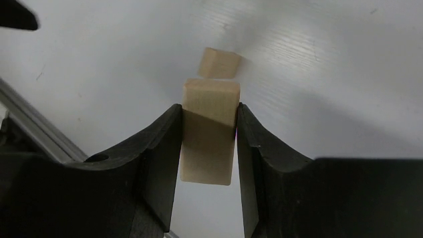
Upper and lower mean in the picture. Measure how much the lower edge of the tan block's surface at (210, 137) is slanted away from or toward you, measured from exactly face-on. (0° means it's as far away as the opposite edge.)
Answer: Away from me by 29 degrees
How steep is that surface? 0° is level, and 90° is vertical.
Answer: 28 degrees
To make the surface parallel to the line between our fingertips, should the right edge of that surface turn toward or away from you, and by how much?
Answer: Turn it away from me by 3 degrees
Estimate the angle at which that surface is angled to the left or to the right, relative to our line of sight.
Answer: To the left by 6 degrees
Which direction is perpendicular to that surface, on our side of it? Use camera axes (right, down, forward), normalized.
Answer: (-0.09, 0.42, -0.90)
